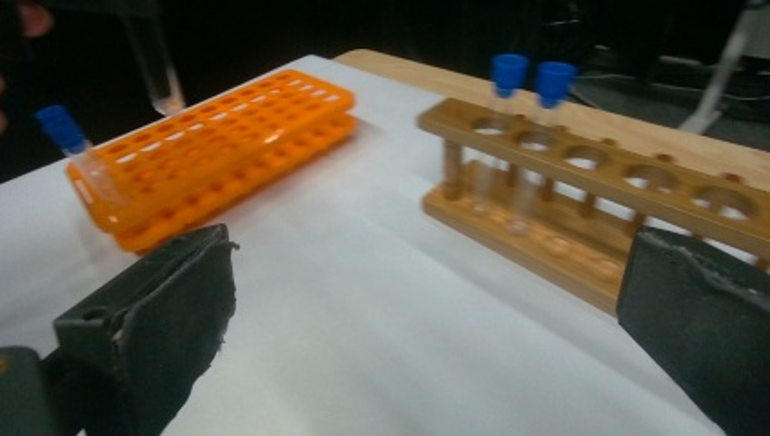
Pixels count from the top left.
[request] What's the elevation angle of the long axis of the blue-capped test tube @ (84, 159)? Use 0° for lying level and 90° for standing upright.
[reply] 85°
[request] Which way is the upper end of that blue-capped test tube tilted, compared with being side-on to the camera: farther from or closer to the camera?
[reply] closer to the camera
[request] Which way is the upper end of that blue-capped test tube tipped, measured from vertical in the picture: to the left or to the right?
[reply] to the left
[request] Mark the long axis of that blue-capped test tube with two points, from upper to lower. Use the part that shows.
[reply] (47, 107) and (117, 206)
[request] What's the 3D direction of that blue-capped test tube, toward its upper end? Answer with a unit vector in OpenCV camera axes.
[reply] (-0.04, -0.71, -0.70)
